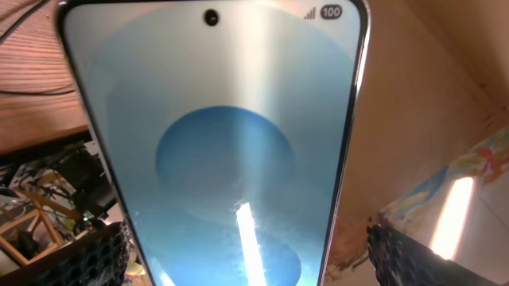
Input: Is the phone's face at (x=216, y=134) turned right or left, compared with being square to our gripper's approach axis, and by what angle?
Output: 1 degree right
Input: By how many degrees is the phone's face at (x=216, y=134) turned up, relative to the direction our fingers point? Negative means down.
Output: -4
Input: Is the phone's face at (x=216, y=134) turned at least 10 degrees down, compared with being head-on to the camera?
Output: yep
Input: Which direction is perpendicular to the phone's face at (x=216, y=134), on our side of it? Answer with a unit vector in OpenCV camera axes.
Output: [0.01, 0.49, -0.87]
